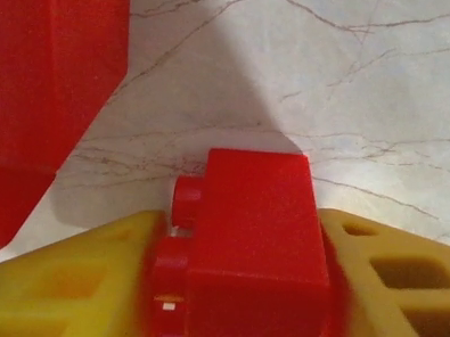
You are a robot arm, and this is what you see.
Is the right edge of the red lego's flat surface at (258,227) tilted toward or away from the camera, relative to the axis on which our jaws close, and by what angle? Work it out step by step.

Normal (right, down, forward): x=0.04, y=-0.77, z=-0.63
Line between the fingertips: x=1.00, y=-0.01, z=-0.02
Result: Away by 4°.

